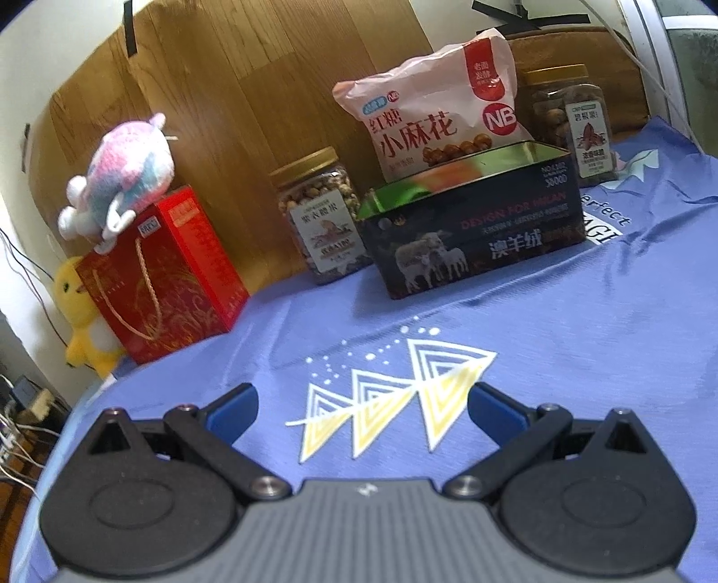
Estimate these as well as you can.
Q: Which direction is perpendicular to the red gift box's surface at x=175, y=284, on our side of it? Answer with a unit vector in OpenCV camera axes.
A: x=0.03, y=0.46, z=-0.89
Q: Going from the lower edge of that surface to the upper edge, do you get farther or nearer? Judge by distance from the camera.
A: Nearer.
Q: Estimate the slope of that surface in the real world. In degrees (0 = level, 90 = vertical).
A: 88°.
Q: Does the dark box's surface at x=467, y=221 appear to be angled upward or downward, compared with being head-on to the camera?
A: Down.
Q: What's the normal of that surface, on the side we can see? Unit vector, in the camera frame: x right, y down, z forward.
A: x=-0.12, y=0.48, z=-0.87
